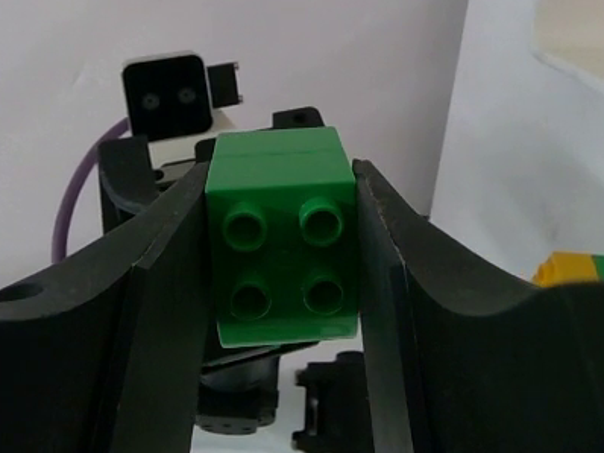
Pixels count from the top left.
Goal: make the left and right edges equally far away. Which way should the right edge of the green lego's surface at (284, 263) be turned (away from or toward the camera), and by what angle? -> turn it away from the camera by 2 degrees
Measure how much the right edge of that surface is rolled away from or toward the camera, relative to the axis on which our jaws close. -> away from the camera by 1 degree
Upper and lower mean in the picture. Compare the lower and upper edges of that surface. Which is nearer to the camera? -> the upper edge
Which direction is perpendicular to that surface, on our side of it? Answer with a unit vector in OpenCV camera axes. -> (0.00, 0.36, -0.93)
